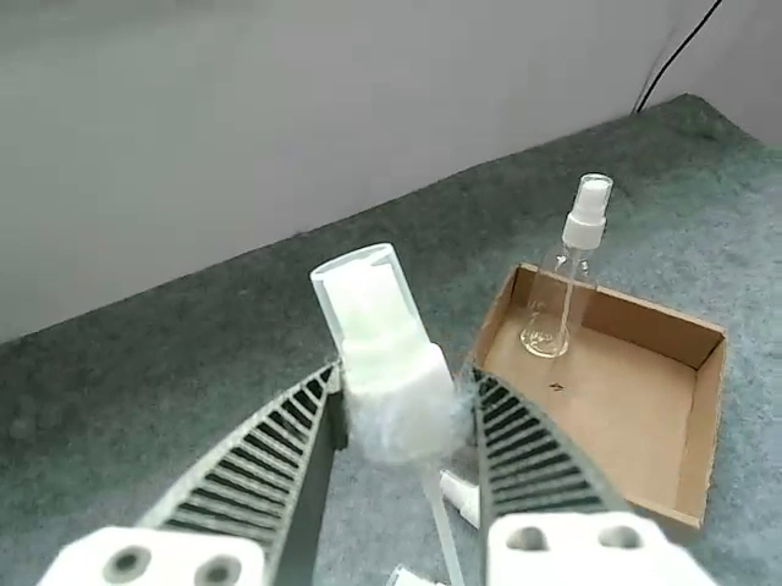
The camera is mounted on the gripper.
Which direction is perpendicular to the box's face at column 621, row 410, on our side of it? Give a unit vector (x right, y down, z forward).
(-0.01, -0.62, -0.78)
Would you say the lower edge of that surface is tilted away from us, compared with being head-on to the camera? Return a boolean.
false
